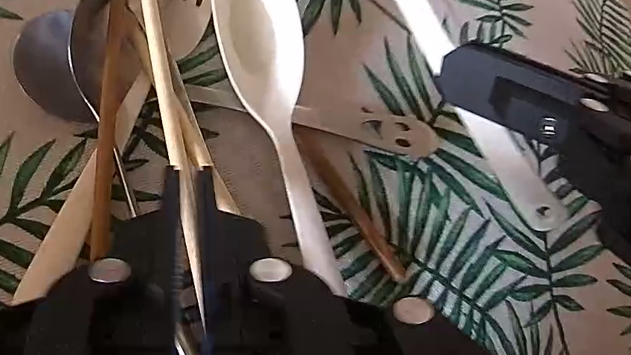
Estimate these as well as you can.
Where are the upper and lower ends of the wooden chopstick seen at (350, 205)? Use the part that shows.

(294, 129) and (404, 281)

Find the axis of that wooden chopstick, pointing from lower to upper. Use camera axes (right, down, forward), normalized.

[-0.59, -0.80, 0.07]

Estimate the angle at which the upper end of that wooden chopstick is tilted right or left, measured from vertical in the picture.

36 degrees left

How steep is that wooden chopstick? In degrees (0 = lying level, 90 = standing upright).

1 degree

